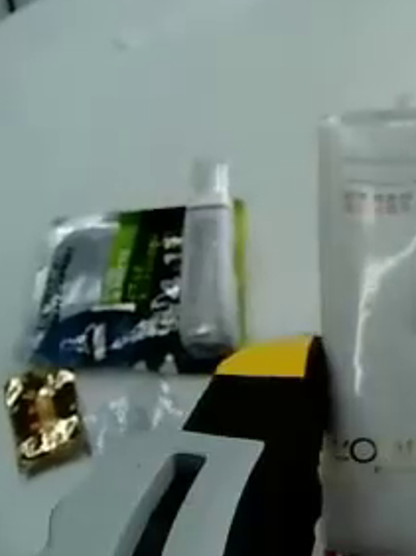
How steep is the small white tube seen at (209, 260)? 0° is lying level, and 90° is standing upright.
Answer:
2 deg.
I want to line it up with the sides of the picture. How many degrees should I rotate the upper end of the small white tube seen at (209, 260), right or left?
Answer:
Turn it 1 deg left.
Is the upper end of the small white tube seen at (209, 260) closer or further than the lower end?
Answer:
Further.
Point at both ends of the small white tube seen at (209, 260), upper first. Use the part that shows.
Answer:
(214, 162) and (211, 358)
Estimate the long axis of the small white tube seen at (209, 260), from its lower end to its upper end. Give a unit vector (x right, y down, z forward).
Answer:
(0.03, -0.87, 0.48)
